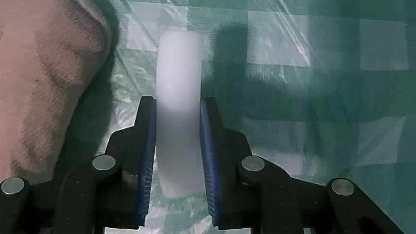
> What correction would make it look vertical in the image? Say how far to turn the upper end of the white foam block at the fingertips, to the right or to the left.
turn it 2 deg to the right
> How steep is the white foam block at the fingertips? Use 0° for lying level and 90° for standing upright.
7 deg
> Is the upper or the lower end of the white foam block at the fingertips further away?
the lower end
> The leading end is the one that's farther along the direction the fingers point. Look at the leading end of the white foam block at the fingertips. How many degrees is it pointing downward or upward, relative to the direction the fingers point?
68 deg upward
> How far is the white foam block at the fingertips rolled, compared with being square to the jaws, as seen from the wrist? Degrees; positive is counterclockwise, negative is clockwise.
2
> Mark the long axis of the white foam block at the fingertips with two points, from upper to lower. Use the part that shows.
x=176, y=30 and x=182, y=209
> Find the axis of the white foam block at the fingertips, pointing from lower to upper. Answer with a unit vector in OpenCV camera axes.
[-0.03, -0.99, -0.17]
